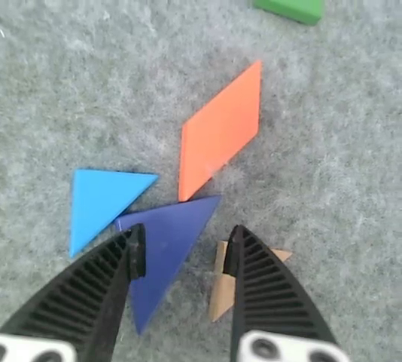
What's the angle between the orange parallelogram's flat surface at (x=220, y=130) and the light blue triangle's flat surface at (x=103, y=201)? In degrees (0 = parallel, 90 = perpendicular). 2°.
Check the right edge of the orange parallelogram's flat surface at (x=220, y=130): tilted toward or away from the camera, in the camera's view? Away.
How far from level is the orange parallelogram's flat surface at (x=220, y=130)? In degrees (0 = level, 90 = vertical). 2°.
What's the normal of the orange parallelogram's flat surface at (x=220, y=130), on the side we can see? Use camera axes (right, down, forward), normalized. [0.33, -0.05, -0.94]
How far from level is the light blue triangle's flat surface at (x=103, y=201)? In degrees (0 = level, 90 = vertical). 2°.
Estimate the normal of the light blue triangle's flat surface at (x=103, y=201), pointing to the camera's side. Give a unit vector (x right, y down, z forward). [0.35, -0.03, -0.94]
